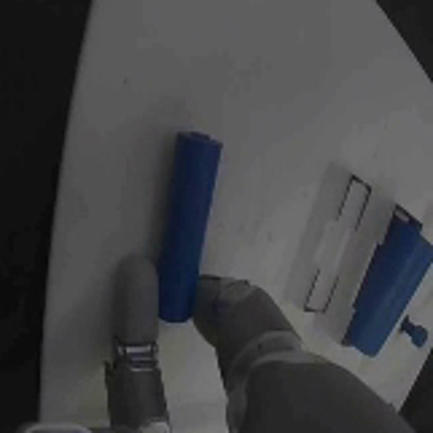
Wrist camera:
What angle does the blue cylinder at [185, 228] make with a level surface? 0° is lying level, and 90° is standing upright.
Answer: 6 degrees
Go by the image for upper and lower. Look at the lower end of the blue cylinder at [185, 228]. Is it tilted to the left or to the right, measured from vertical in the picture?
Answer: To the left
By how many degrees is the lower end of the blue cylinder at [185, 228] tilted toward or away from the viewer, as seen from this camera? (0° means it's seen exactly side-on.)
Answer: Away from the viewer by 23 degrees
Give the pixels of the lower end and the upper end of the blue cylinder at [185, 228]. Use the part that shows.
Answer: [171, 322] and [200, 133]
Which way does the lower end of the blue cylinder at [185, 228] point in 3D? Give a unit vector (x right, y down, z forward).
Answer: [-0.21, 0.92, 0.34]
